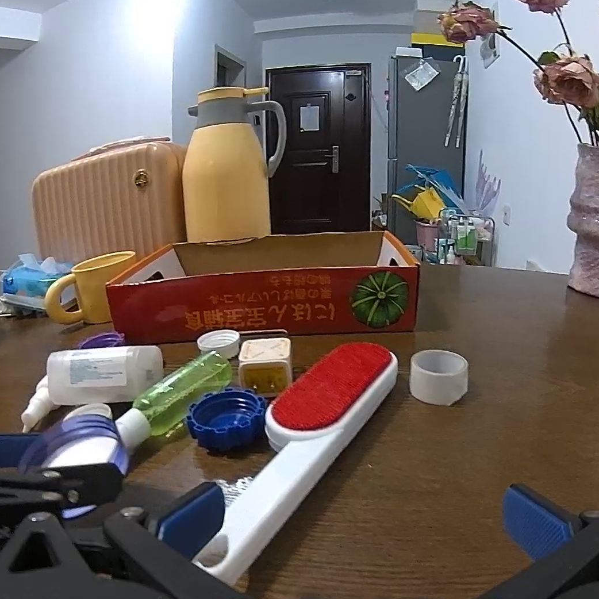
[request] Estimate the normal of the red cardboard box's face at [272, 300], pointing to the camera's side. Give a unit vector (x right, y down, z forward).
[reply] [-0.04, 0.35, -0.94]
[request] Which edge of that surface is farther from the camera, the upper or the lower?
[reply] the lower edge
